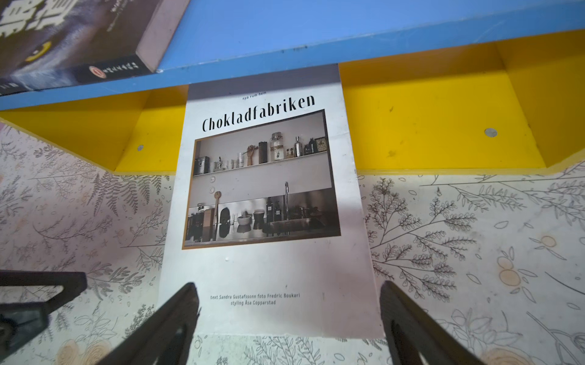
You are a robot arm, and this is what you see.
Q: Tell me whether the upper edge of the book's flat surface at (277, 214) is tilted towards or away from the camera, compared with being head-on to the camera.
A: Away
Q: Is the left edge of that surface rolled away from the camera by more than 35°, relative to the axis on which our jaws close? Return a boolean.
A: False
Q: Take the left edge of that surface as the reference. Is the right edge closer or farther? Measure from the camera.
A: Closer
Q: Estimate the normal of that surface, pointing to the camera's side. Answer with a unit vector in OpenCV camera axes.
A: [-0.26, -0.30, -0.92]
